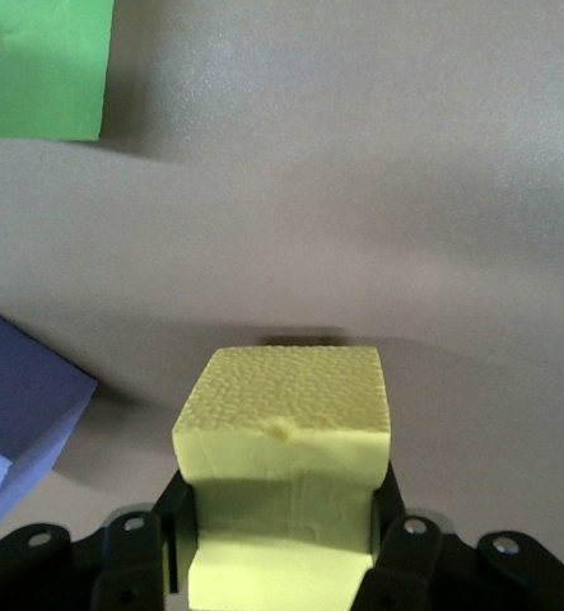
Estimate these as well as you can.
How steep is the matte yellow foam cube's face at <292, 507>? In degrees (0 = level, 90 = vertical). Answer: 3°.
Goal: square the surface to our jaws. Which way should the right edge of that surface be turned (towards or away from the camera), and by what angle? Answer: Turn it 2° away from the camera.
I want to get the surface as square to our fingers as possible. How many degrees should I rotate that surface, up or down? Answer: Turn it 12° up.
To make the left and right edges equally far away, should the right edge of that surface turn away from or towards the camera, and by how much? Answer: Turn it 6° away from the camera.
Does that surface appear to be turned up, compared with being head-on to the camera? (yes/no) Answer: No.
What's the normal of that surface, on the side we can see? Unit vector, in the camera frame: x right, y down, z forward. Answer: [-0.10, 0.28, -0.95]
